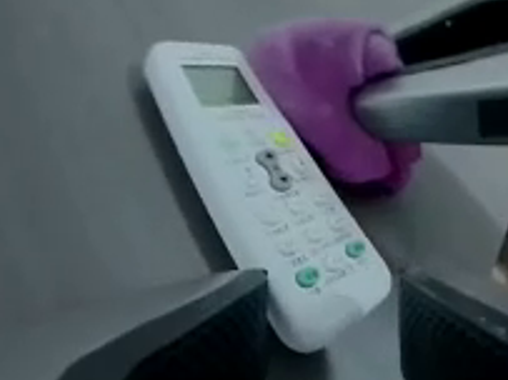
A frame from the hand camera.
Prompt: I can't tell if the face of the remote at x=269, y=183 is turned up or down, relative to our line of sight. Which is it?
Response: up

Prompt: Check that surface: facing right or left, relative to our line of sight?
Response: right

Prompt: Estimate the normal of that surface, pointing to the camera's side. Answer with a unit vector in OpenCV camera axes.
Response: x=0.39, y=-0.49, z=-0.78

